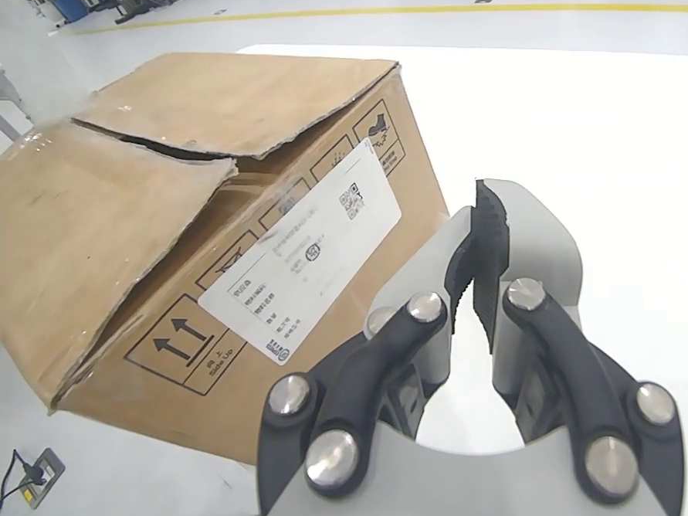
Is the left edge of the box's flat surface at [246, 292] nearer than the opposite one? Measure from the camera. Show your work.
Normal (right, down, forward): x=0.68, y=0.28, z=-0.68
Result: yes
